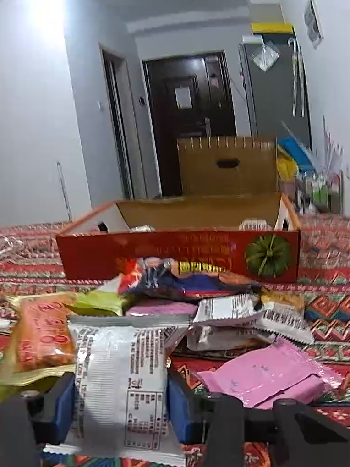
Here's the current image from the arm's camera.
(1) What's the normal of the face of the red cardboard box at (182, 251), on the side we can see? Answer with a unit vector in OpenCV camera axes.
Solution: [-0.20, 0.31, -0.93]
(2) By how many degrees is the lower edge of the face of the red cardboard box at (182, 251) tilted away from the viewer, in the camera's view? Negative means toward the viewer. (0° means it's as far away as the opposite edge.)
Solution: 22
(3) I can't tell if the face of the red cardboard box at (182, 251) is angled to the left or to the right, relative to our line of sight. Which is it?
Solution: left
